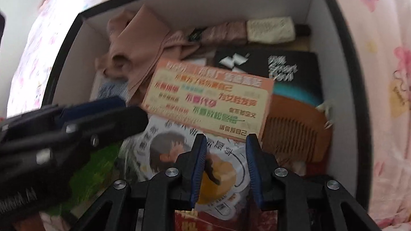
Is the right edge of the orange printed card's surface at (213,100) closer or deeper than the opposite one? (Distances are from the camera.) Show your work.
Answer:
Normal (right, down, forward): (-0.34, -0.21, -0.92)
Result: closer
